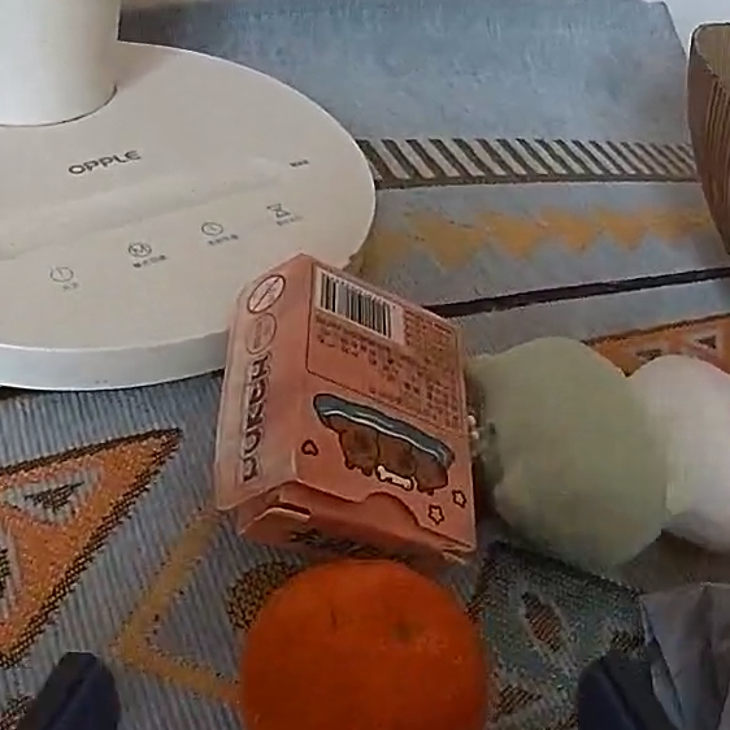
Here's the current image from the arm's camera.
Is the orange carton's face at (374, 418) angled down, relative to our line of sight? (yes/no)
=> No
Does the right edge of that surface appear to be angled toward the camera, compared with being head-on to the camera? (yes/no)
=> No
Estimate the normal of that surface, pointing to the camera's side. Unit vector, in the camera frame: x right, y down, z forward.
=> [0.56, -0.53, -0.64]
